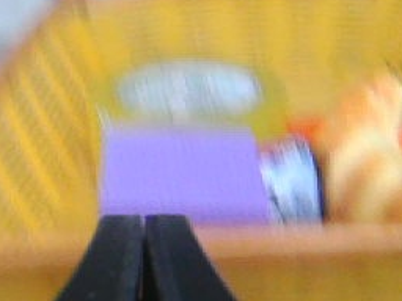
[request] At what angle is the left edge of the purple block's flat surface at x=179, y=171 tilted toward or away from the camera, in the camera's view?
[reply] Toward the camera by 1°.
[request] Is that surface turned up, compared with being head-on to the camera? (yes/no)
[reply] Yes.
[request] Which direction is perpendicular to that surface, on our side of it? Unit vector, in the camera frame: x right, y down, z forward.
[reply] (0.02, -0.87, -0.49)
